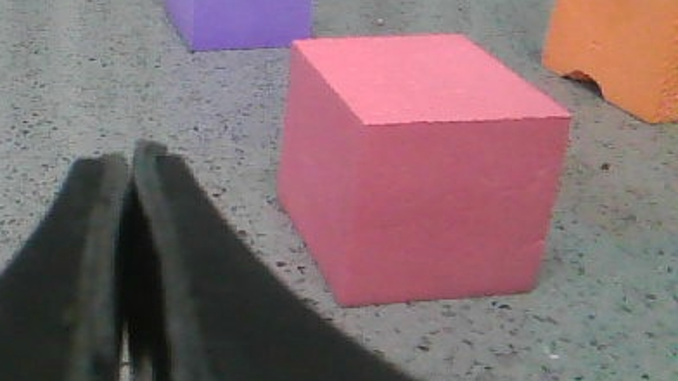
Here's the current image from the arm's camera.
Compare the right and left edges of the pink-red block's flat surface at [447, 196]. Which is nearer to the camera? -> the left edge
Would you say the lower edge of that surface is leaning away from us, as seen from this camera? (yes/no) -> yes
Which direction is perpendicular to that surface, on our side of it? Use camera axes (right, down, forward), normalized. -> (0.33, 0.53, -0.78)
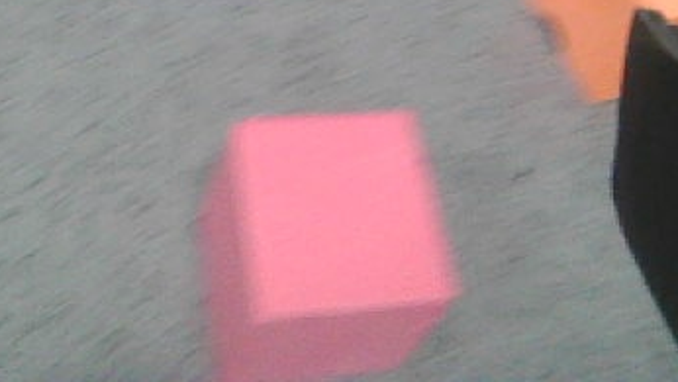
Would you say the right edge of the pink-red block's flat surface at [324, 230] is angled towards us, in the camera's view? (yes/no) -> no
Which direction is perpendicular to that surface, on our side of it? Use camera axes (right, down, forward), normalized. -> (0.22, -0.42, -0.88)
